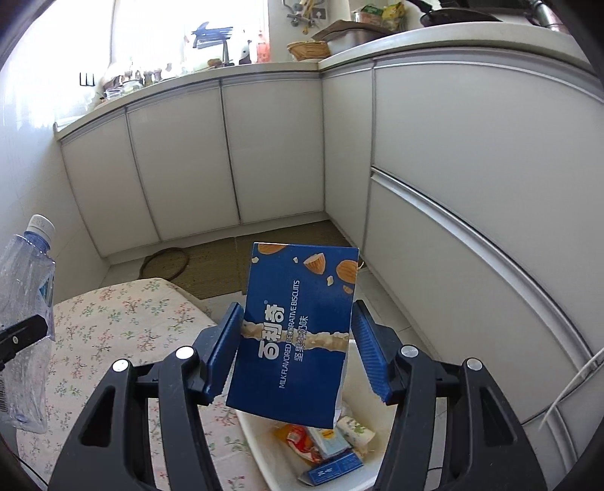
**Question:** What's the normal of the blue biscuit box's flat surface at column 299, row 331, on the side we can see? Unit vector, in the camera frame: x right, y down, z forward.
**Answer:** (-0.13, -0.35, -0.93)

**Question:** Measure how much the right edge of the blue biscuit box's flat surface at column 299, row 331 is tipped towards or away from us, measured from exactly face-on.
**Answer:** 8 degrees towards.

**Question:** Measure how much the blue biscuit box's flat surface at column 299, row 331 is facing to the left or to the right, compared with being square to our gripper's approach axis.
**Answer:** 10 degrees left.

